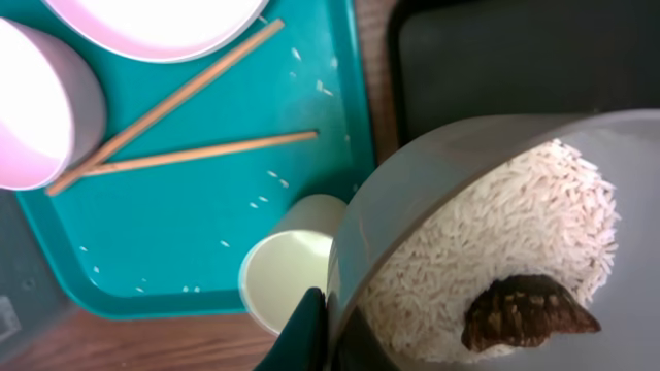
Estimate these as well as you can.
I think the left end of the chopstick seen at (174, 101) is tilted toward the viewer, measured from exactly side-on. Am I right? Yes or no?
no
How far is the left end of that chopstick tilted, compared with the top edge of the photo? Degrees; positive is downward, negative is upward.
36
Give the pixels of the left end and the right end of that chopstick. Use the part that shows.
(48, 194) and (283, 22)
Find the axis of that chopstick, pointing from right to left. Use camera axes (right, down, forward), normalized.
(-0.85, 0.47, 0.25)
